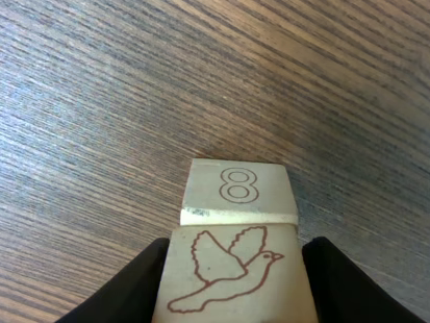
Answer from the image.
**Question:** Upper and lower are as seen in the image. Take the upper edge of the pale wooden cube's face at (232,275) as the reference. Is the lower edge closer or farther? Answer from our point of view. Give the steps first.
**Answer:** Normal (right, down, forward): (-0.03, -0.84, -0.54)
Result: closer

